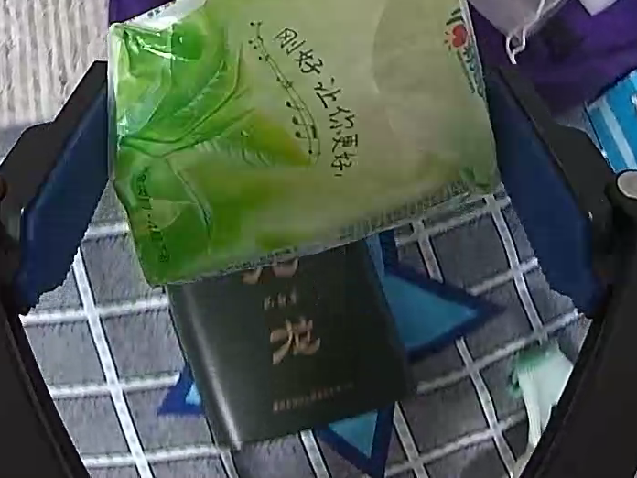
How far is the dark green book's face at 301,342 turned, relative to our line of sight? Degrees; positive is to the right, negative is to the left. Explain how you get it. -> Normal (right, down, forward): [0.13, -0.08, -0.99]
Result: 6
